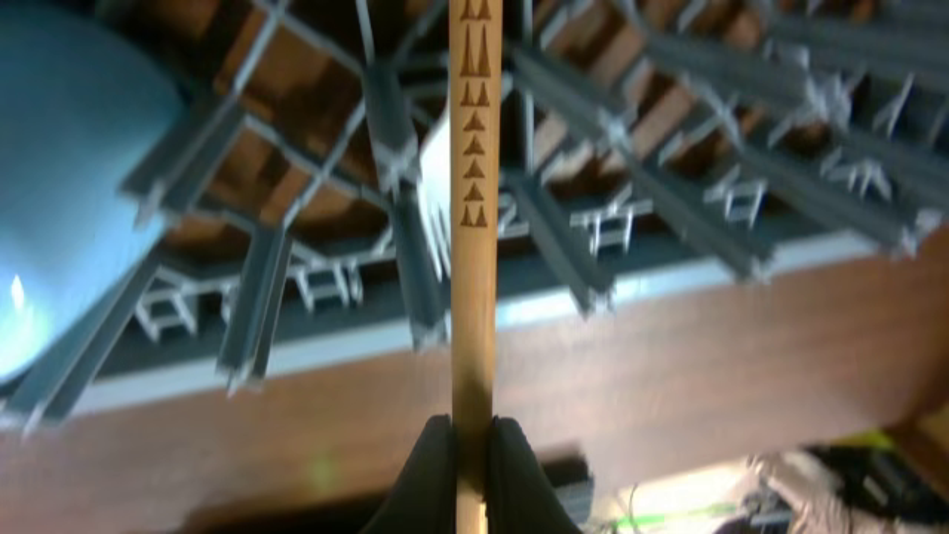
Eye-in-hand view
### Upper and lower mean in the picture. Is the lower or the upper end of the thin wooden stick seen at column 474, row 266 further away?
Lower.

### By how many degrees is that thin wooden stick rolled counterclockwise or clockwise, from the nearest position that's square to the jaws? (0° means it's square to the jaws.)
0 degrees.

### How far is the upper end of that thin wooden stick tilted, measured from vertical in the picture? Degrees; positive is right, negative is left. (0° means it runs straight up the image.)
1

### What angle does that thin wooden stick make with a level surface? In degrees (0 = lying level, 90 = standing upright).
20 degrees.

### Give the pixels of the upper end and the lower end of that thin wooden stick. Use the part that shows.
column 477, row 0 and column 471, row 533

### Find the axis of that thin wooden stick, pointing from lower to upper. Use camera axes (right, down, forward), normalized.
x=0.01, y=-0.97, z=-0.25

